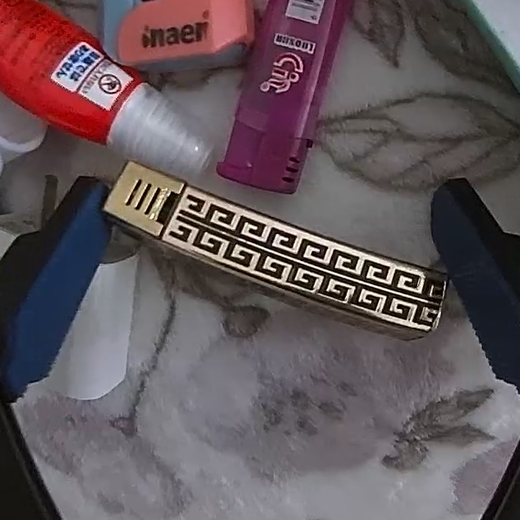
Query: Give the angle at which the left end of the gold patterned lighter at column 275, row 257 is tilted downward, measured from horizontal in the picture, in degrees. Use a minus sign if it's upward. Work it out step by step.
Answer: Ends: left column 113, row 185; right column 443, row 313
Result: -21
